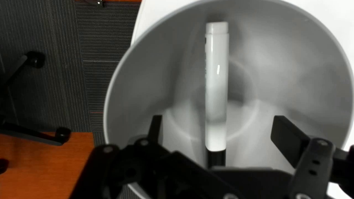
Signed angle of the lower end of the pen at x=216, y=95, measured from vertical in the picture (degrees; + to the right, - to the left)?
0
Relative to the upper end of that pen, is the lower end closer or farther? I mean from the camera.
Farther.
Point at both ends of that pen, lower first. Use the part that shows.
x=217, y=168 and x=216, y=22
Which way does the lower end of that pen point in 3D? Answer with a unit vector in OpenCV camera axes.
x=0.08, y=0.93, z=0.35
